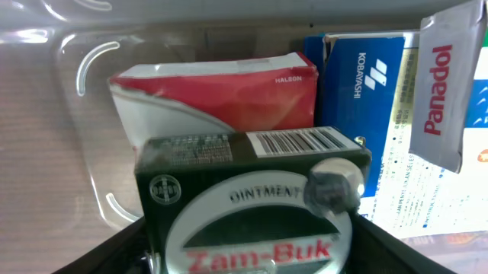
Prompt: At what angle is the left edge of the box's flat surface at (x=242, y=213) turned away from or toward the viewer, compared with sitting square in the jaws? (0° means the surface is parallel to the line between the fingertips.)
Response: Toward the viewer by 7°.

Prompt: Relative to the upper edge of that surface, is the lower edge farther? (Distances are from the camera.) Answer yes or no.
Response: Yes.

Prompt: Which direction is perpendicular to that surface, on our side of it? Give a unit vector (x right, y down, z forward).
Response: x=0.11, y=0.28, z=-0.95

